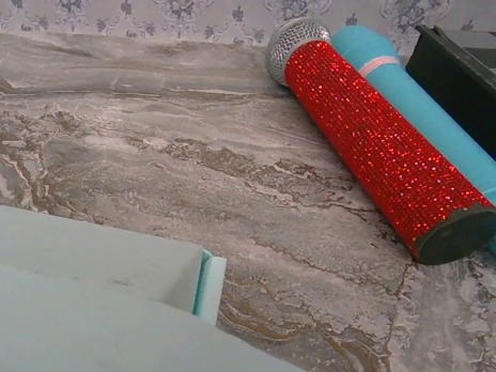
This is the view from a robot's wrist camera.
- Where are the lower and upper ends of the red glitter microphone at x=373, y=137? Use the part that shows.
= x=471, y=252 and x=280, y=28
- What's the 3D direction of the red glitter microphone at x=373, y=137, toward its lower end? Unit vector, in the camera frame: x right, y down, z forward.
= x=0.30, y=0.64, z=-0.71
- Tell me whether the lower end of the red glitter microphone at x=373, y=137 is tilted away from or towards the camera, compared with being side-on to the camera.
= Towards the camera.
